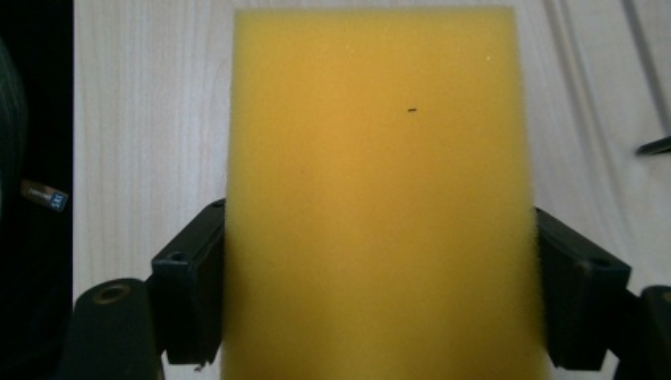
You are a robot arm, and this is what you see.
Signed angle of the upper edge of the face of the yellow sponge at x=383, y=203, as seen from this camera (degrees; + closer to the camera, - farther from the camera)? -3
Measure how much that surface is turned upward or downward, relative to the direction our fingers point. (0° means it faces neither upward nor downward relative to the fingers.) 24° up
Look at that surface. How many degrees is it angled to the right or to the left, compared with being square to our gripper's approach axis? 1° left
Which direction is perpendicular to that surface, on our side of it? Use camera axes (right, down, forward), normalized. x=-0.01, y=-0.10, z=-1.00
